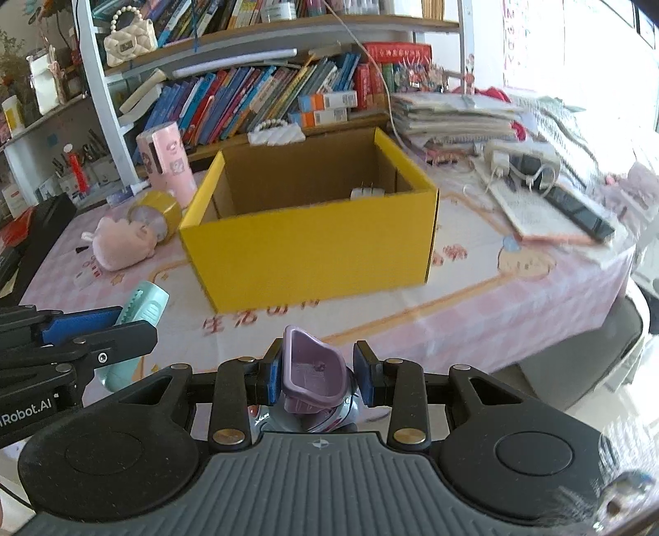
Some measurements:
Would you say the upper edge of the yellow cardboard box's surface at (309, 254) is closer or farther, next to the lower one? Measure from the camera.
Closer.
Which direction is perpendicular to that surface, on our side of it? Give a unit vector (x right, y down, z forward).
x=0.13, y=0.66, z=-0.74
